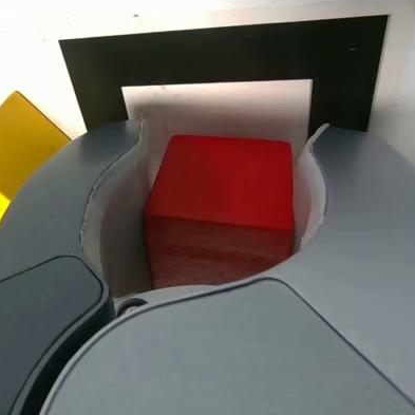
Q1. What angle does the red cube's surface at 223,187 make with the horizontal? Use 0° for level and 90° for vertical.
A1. 88°

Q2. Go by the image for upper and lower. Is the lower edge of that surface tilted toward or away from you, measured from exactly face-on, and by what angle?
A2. 45° toward

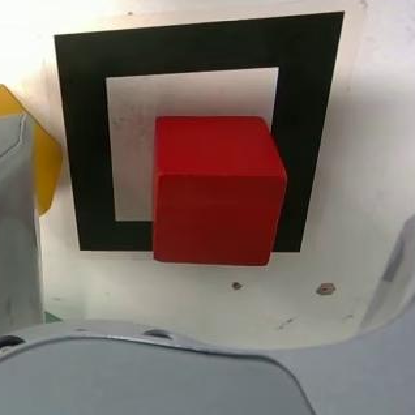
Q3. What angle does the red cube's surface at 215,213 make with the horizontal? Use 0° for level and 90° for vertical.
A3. 1°

